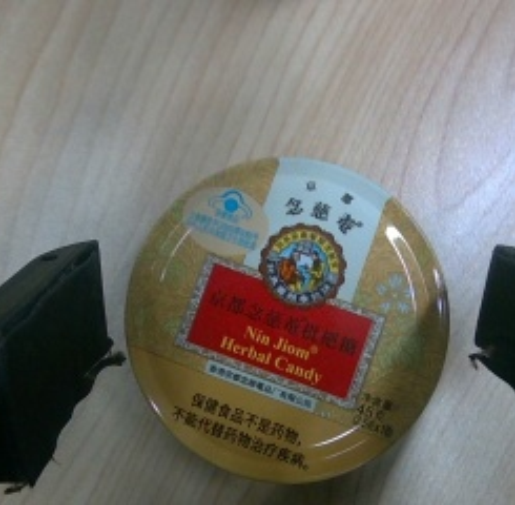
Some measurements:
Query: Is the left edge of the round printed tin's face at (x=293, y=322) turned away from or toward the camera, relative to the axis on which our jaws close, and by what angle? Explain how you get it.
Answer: Normal (right, down, forward): (-0.02, -0.06, -1.00)
Line between the fingertips: (1.00, 0.00, 0.02)
Result: Away by 2°.
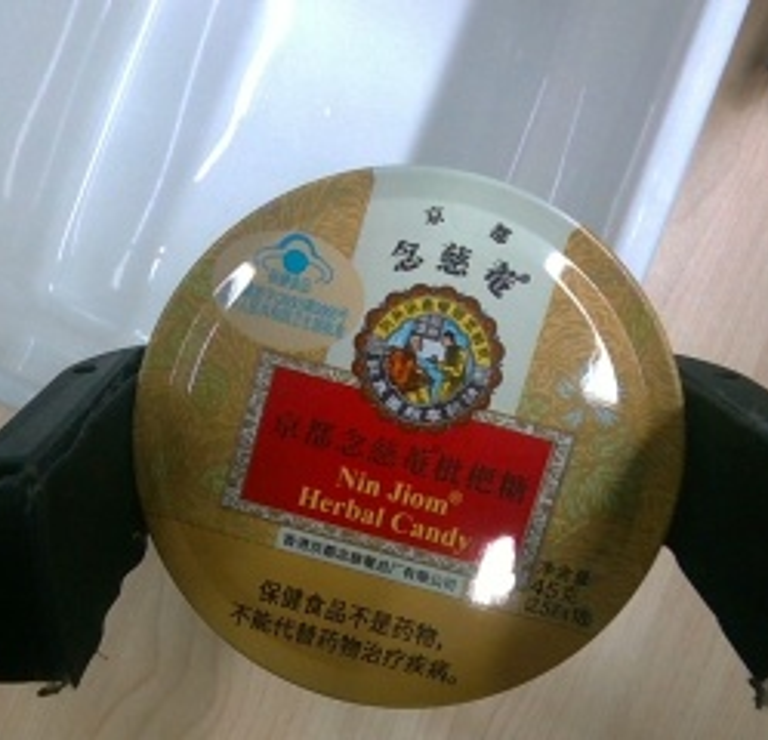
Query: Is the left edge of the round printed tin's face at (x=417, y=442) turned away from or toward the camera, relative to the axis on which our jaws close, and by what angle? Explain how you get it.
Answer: Normal (right, down, forward): (0.04, 0.09, -0.99)
Line between the fingertips: (1.00, 0.00, 0.08)
Result: Away by 2°.
